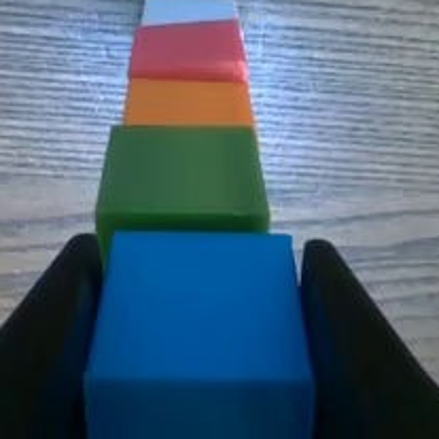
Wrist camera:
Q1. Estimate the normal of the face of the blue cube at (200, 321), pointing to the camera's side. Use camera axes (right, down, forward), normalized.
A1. [0.04, -0.76, -0.65]

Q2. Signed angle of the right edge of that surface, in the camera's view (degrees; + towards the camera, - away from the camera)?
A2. -2

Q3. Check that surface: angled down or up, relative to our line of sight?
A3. Up.

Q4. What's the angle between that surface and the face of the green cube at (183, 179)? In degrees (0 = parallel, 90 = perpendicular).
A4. 0°.

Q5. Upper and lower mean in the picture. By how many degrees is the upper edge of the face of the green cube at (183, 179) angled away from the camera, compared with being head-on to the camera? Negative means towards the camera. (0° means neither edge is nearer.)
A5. 52

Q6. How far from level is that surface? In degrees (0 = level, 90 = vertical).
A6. 84°.

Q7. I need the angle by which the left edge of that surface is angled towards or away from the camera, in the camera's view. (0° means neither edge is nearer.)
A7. 1° towards the camera.

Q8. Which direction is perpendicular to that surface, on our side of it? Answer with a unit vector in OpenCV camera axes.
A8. [0.04, -0.75, -0.65]

